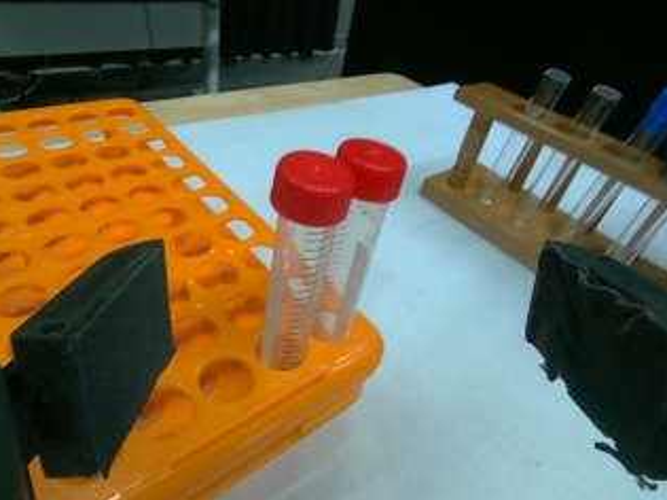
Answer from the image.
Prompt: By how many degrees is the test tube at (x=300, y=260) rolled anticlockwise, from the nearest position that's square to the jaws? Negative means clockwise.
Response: -9

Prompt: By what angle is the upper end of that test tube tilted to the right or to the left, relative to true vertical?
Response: 0°

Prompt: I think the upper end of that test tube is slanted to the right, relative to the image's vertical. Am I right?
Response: yes

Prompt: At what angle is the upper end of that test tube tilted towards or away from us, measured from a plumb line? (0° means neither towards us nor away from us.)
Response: 1° towards

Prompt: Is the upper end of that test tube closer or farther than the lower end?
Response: closer

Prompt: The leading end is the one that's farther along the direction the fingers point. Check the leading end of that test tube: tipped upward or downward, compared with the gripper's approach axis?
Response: down

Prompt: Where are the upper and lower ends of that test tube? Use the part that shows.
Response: (x=319, y=152) and (x=281, y=369)

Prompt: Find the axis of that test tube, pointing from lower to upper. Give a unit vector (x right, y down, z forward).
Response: x=0.17, y=-0.75, z=-0.64

